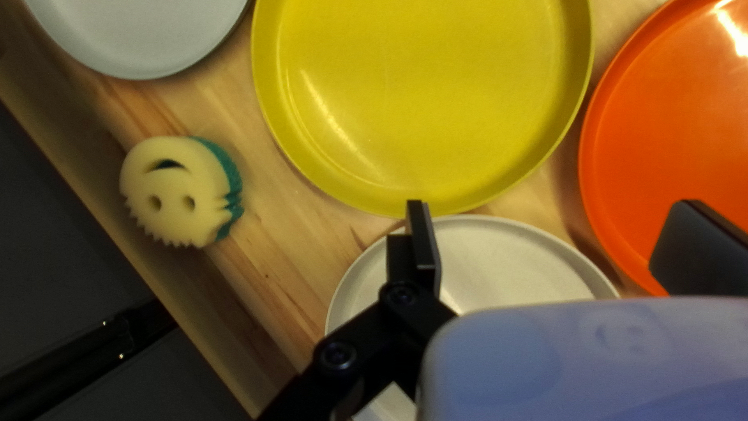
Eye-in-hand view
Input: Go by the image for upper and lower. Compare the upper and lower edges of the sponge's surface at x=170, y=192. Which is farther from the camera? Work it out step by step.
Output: Normal (right, down, forward): (-0.24, 0.19, -0.95)
Result: lower
